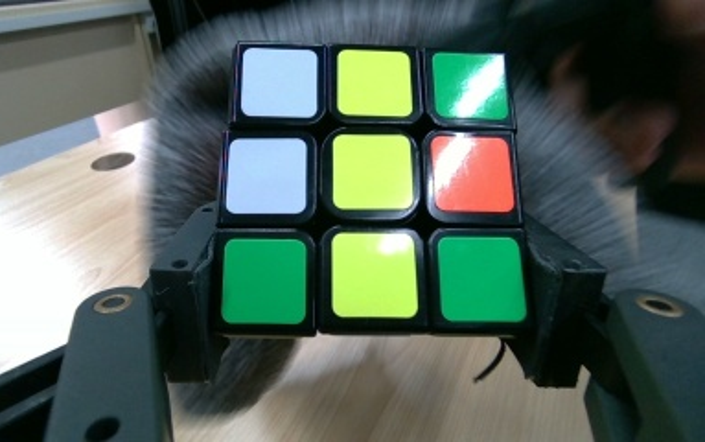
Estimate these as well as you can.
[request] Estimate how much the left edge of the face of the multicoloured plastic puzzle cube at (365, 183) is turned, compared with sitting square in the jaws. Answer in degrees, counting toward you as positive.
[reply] -1
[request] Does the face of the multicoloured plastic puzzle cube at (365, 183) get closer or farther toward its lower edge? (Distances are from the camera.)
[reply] closer
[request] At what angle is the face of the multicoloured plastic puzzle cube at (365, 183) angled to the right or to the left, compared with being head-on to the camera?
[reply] 6° right
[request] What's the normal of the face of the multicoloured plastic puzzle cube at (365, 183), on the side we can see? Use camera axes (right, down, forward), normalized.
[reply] (0.07, -0.22, -0.97)
